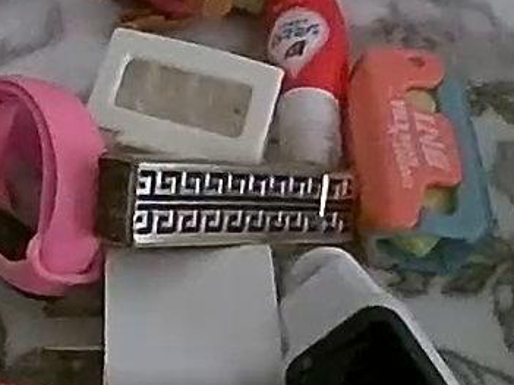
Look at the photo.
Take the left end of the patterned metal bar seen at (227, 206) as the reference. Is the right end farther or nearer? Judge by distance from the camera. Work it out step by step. Ends: right (355, 211); left (97, 204)
Axis, left to right (right, down, forward): (0.72, 0.03, 0.70)
Result: Farther
